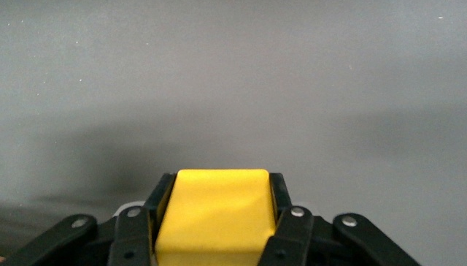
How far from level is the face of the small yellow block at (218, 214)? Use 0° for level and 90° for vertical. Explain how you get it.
Normal (right, down, forward): x=-0.02, y=-0.86, z=-0.51
Up: x=-0.08, y=0.33, z=-0.94
Result: 78°
